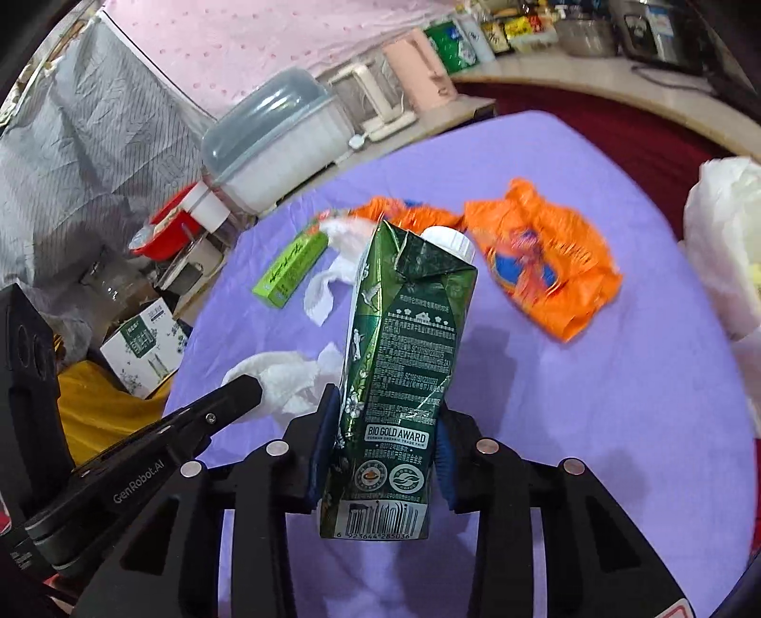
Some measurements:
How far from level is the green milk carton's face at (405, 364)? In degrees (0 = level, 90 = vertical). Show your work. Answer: Normal (right, down, forward): x=0.19, y=-0.18, z=-0.96
Up: x=-0.46, y=-0.57, z=-0.68
Result: 48°
